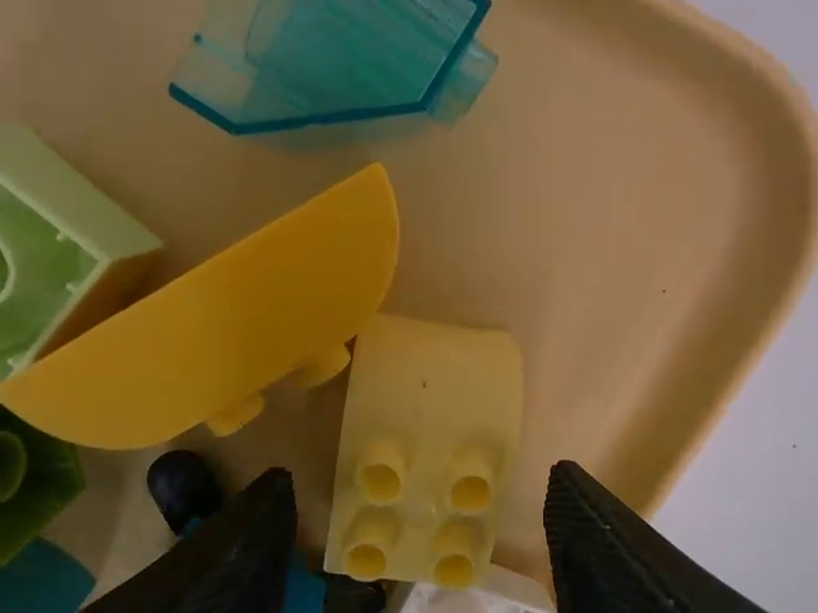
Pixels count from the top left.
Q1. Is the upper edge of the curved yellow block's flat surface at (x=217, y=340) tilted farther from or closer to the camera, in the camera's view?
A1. closer

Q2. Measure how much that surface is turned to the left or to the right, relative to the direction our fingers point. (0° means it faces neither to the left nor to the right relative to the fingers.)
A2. right by 6 deg

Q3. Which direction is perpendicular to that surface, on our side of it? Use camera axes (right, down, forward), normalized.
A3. [0.08, 0.24, -0.97]

